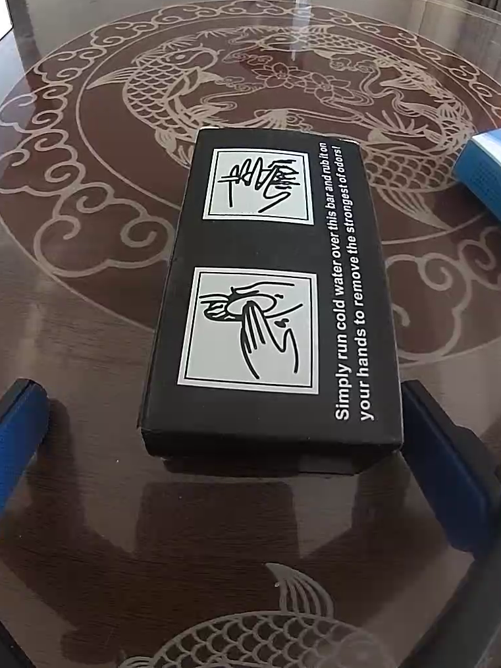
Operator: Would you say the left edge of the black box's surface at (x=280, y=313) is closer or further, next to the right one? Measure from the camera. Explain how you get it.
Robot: Normal (right, down, forward): x=0.10, y=-0.46, z=-0.88
Result: closer
